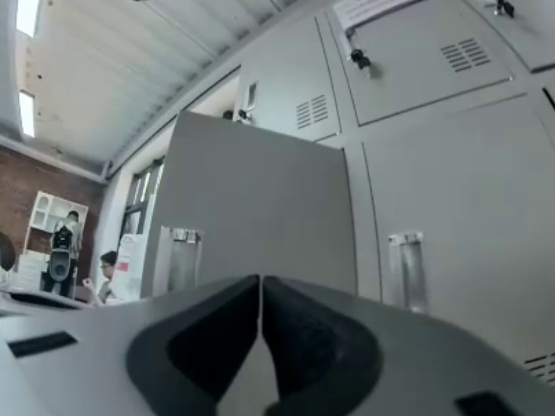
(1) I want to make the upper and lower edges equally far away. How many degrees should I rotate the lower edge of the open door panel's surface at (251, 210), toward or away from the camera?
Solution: turn it 12 degrees away from the camera
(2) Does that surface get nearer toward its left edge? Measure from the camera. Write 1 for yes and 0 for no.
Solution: 1
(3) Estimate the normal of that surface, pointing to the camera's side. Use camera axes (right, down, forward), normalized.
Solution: x=0.42, y=-0.21, z=-0.89
